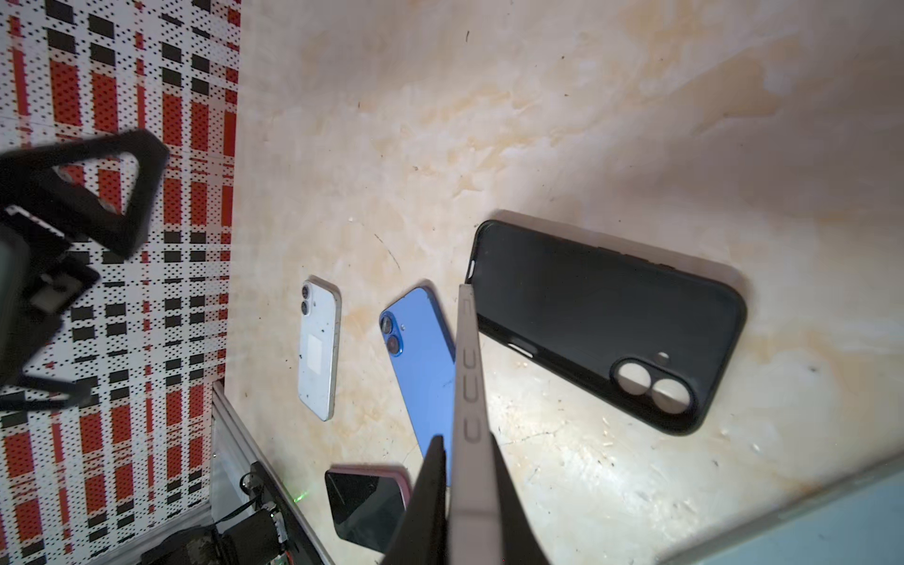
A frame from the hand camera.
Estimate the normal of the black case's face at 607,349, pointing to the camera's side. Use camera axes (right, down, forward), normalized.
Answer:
x=-0.62, y=0.15, z=-0.77
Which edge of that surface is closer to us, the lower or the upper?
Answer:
The upper edge.
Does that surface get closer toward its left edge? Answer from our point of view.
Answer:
Nope.
